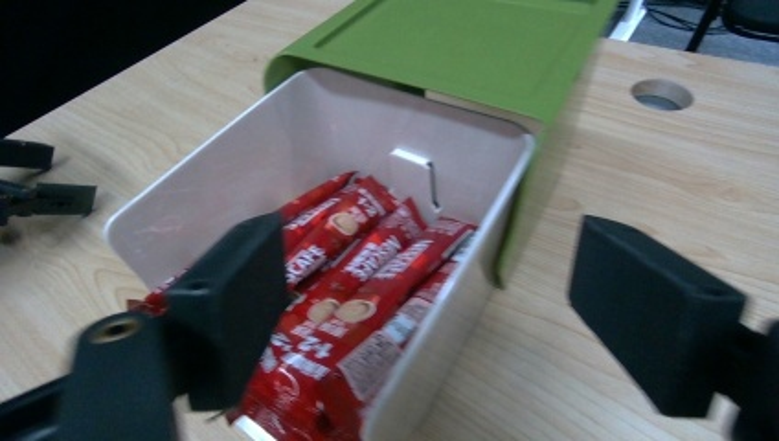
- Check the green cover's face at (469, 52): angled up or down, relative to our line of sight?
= Up.
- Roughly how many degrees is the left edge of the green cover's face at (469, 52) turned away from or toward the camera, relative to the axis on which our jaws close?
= 6° away from the camera.
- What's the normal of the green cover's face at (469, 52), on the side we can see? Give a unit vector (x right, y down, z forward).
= [-0.09, -0.65, -0.76]
